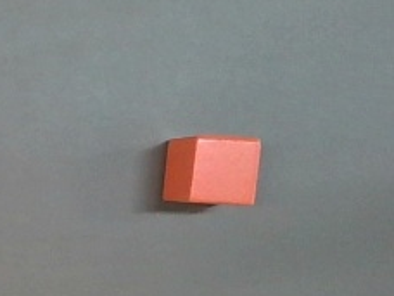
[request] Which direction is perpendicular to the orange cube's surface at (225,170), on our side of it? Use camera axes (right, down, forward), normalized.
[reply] [0.41, -0.07, -0.91]
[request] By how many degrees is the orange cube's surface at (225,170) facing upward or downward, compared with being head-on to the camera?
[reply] 2° up
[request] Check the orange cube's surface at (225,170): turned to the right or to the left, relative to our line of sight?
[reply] right
